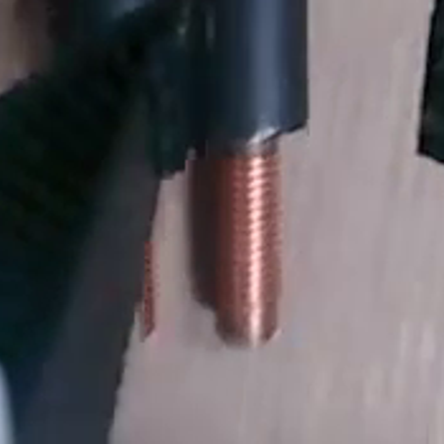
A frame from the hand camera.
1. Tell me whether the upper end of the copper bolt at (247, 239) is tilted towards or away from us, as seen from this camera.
Towards
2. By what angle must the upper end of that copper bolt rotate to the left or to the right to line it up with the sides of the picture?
Turn it 2 degrees right
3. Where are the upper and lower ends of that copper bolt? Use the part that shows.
(244, 141) and (250, 343)
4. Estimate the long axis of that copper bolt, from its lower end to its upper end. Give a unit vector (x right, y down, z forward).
[-0.04, -0.93, -0.38]
